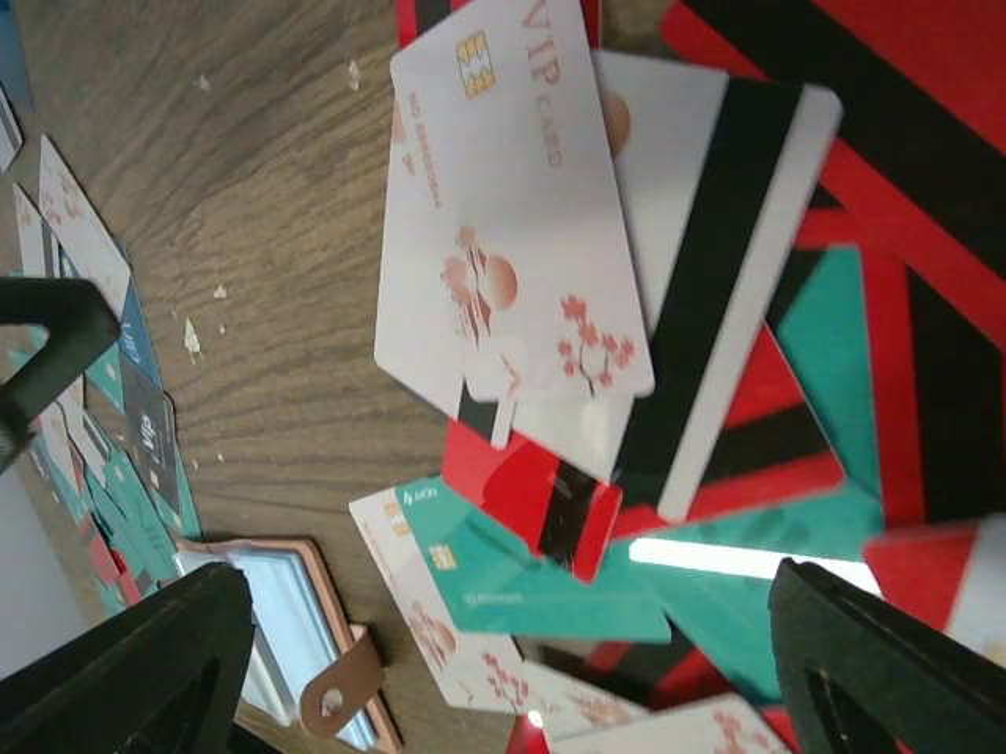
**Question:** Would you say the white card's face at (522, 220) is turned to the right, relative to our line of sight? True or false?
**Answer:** False

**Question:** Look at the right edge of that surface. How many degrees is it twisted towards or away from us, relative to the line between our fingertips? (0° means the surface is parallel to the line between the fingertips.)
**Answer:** 40° towards

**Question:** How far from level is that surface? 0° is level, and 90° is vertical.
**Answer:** 2°

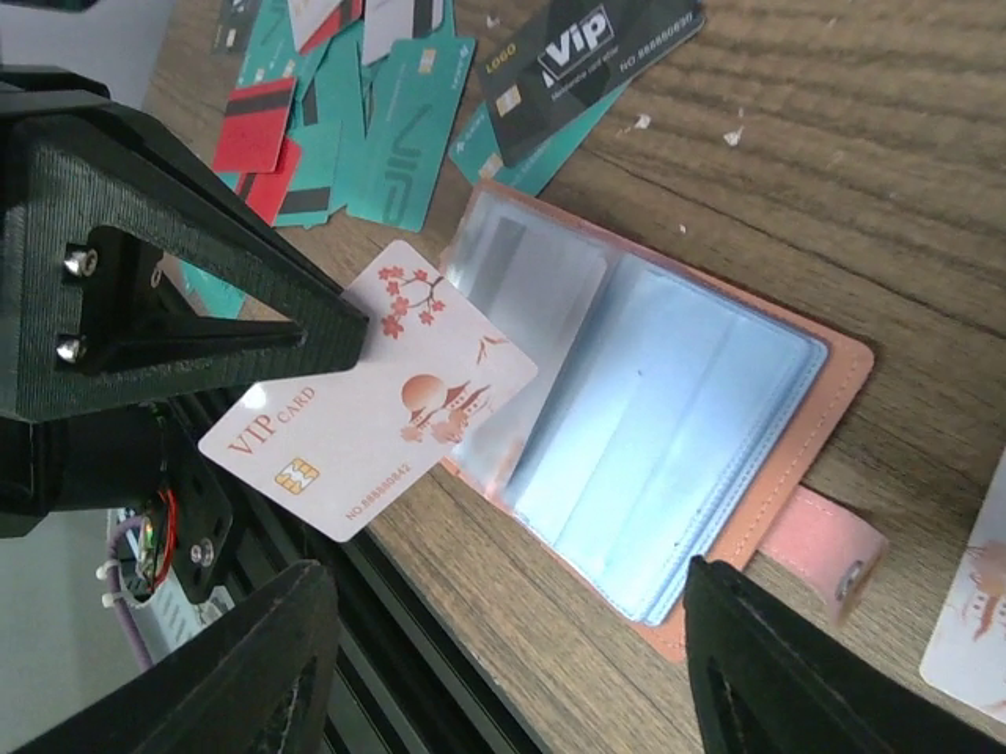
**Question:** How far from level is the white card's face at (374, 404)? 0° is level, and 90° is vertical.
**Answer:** 50°

